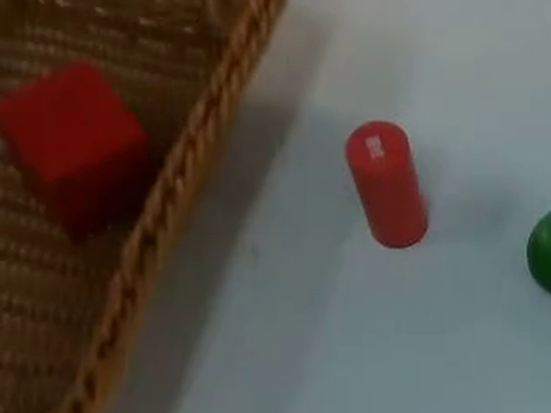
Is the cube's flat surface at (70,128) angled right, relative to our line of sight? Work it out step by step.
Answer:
Normal (right, down, forward): x=-0.24, y=-0.55, z=-0.80
Result: no
